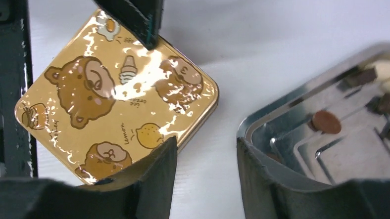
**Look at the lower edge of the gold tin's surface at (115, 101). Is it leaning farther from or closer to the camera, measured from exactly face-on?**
closer

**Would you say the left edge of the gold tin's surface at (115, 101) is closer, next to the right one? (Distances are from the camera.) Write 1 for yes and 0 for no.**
0

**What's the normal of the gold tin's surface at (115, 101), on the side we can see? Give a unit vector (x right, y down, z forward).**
(-0.14, -0.10, -0.99)

